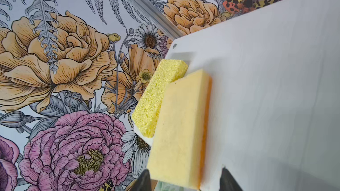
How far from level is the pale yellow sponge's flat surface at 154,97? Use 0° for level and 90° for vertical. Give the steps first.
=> Normal (right, down, forward): x=-0.75, y=-0.42, z=-0.51
Up: x=-0.75, y=-0.42, z=-0.51
Result: 0°
